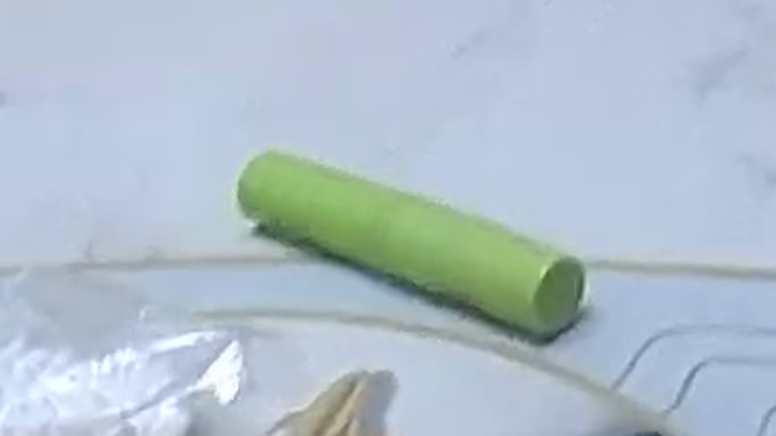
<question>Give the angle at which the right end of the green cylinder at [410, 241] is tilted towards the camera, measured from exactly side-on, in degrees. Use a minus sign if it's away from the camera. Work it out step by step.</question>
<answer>Ends: right [579, 310]; left [239, 178]
Axis, left to right (right, down, forward): [0.74, 0.28, -0.62]
Result: 38</answer>
